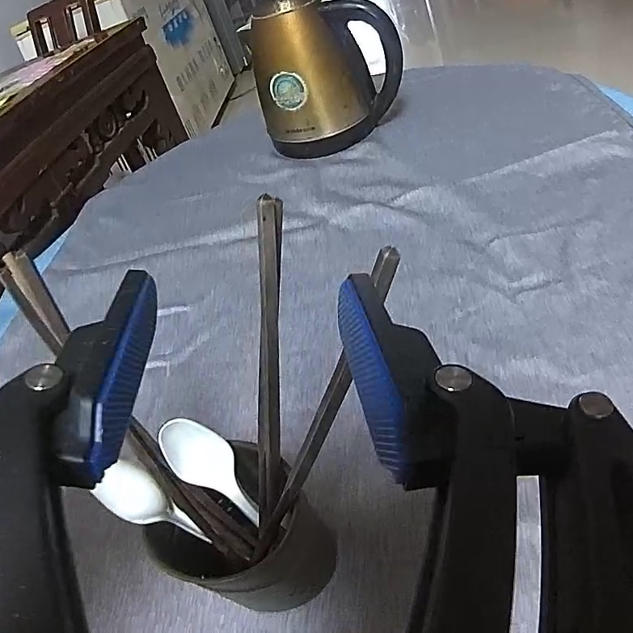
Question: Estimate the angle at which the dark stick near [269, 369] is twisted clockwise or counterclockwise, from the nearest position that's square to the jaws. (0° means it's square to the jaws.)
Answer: Counterclockwise by 1°.

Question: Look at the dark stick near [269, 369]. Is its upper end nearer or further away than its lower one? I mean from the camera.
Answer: Nearer.

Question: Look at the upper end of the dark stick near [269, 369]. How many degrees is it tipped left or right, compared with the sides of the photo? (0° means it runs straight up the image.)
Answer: 0°.

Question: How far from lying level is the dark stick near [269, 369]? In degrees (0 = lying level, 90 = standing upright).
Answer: 58°.

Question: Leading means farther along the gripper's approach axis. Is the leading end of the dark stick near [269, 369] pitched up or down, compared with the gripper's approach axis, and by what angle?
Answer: Up by 75°.

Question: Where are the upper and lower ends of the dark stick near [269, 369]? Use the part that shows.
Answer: [268, 195] and [268, 539]

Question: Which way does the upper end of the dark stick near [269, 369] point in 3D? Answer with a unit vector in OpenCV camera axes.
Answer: x=0.01, y=-0.95, z=-0.32

